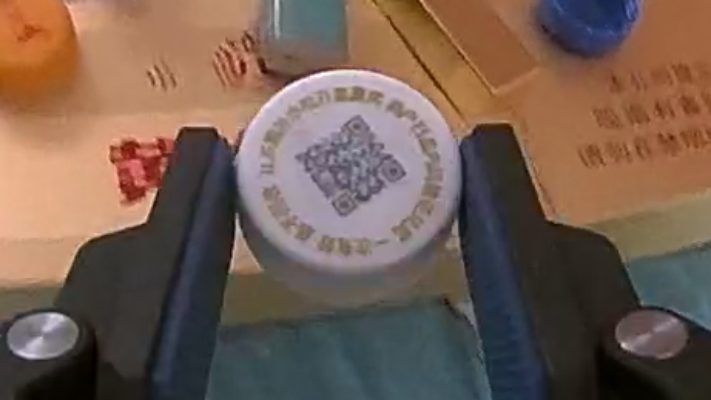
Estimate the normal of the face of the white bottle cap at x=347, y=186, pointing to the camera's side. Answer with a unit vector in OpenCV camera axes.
[0.03, -0.37, -0.93]
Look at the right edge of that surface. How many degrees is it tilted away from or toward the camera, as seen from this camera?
away from the camera by 1°
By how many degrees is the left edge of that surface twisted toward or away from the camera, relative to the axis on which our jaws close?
toward the camera by 1°
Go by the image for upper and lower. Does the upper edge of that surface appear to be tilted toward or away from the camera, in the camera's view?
away from the camera
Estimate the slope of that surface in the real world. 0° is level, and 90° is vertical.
13°
